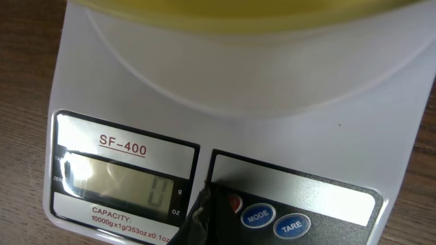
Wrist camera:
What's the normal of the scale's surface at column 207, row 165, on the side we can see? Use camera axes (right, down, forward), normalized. (-0.15, 0.13, -0.98)
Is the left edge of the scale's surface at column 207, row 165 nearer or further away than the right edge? further away
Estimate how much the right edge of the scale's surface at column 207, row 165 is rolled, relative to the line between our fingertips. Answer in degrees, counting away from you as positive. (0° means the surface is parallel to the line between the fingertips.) -8
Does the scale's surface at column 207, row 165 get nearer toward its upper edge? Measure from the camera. yes
